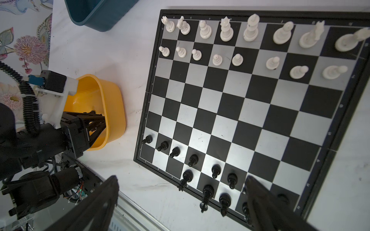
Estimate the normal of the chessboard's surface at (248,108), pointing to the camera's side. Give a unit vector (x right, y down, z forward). x=-0.37, y=0.10, z=-0.92
